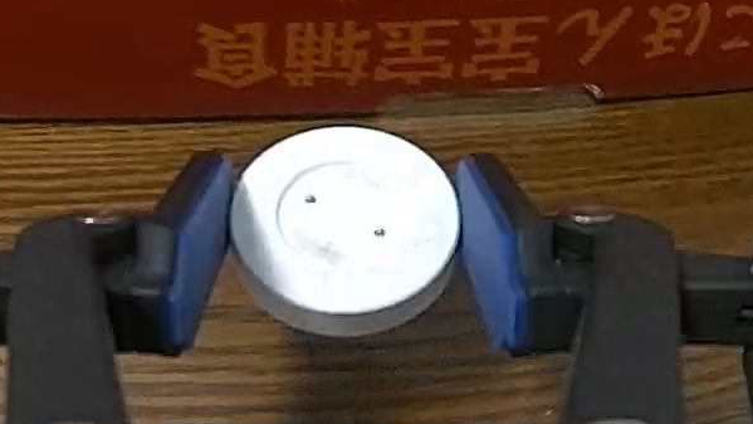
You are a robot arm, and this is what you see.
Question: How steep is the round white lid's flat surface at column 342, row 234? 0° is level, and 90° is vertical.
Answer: 11°

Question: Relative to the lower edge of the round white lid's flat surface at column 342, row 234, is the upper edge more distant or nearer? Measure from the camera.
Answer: More distant

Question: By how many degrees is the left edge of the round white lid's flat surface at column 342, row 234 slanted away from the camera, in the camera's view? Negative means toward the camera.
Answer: -4

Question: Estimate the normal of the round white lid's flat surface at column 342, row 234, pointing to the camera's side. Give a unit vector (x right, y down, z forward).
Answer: [0.09, -0.51, -0.86]

